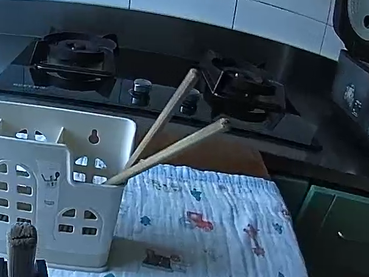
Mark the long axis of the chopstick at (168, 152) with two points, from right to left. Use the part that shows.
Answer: (229, 120) and (106, 184)
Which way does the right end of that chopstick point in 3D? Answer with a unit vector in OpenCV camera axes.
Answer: x=0.70, y=-0.37, z=-0.61
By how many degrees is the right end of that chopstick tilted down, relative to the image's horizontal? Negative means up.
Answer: -28
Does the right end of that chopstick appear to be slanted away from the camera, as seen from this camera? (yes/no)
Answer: No.
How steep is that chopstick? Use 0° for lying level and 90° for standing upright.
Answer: 48 deg.
